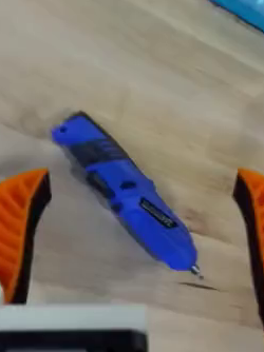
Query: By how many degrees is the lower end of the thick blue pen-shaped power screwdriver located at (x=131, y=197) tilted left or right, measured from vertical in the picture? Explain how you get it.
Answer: Ends: lower (x=199, y=279); upper (x=67, y=118)
Result: right by 39°
